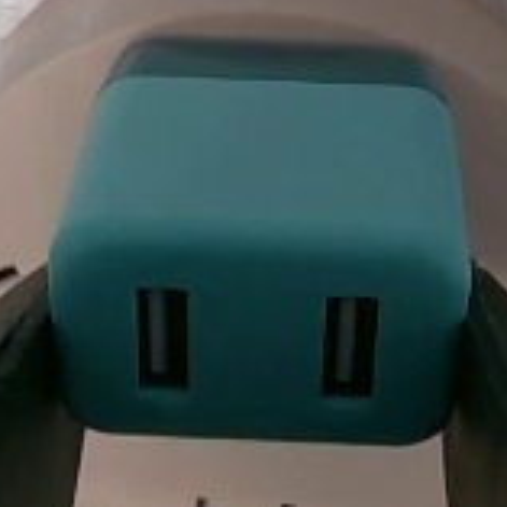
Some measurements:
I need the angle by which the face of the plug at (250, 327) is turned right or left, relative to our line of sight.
4° left.

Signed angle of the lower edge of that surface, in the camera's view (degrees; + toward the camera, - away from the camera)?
-31

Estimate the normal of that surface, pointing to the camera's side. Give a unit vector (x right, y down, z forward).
(-0.06, 0.46, -0.89)

